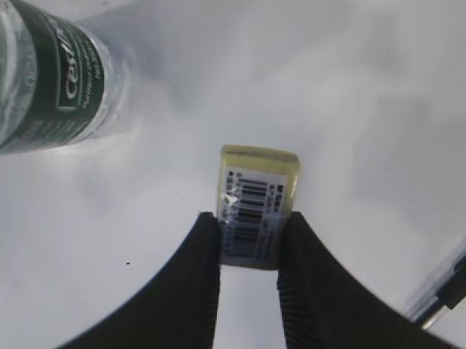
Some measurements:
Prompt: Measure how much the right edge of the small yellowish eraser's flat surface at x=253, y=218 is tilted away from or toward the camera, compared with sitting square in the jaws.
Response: 3° toward

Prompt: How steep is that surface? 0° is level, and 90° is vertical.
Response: 7°

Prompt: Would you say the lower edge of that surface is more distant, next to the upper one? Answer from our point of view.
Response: yes

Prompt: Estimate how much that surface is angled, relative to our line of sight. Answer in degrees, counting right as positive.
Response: -1

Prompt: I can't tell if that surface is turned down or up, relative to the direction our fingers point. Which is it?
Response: up

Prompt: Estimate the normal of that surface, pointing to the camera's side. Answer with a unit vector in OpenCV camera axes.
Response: (-0.07, 0.29, -0.95)

